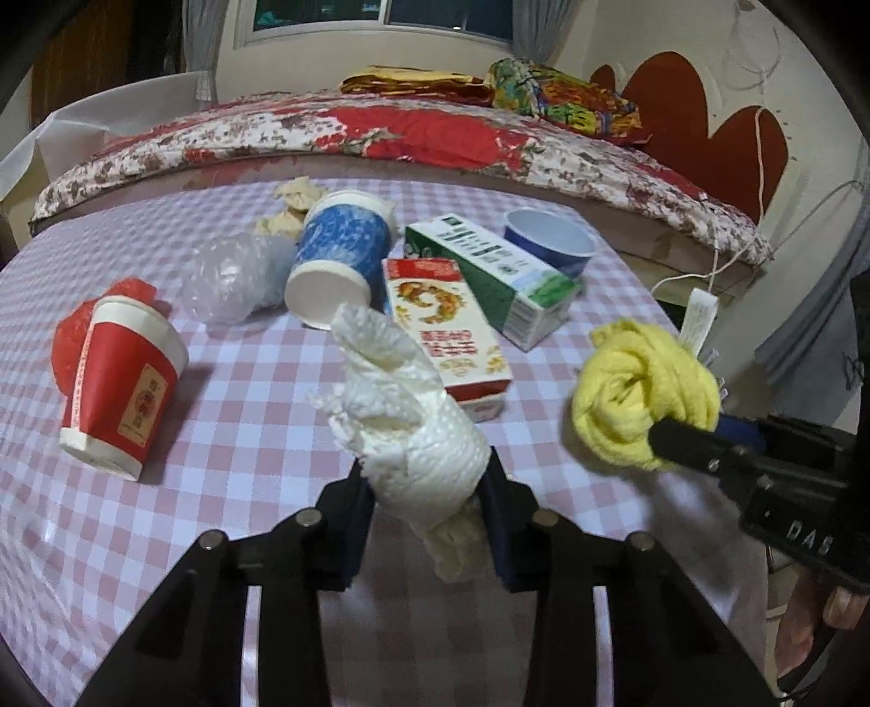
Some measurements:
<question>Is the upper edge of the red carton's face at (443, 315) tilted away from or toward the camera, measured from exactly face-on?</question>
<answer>away</answer>
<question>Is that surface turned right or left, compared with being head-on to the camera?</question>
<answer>right</answer>
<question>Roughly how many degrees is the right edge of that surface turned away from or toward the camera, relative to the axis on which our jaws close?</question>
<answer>away by 8°</answer>
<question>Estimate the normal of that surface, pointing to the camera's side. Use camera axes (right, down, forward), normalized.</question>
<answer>x=0.17, y=-0.68, z=-0.71</answer>
